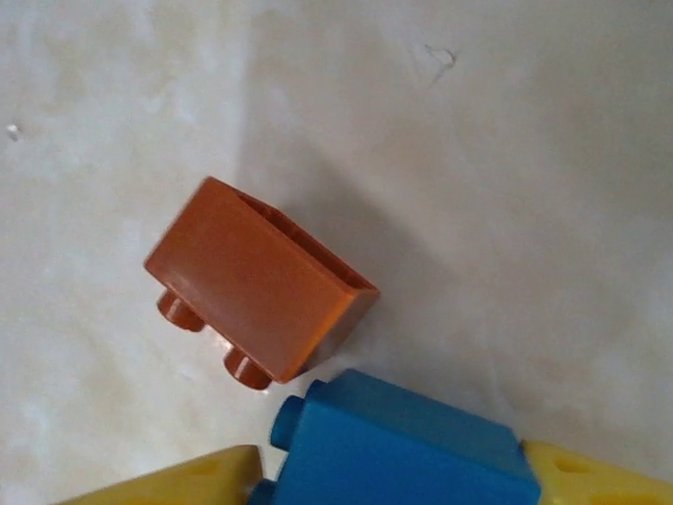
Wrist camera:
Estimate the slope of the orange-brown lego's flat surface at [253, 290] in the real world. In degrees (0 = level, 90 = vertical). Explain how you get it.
Normal (right, down, forward): [-0.23, -0.07, -0.97]
Up: [-0.23, -0.09, -0.97]
Result: 1°.

